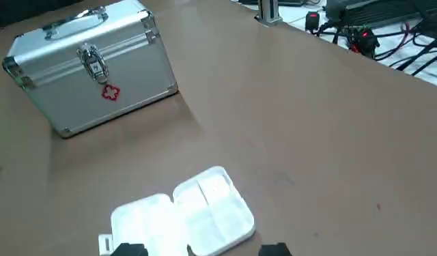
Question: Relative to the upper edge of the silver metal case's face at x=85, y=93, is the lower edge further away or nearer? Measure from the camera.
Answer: Further away

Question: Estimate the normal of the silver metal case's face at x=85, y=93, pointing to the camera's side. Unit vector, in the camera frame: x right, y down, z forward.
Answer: [0.39, 0.50, -0.77]

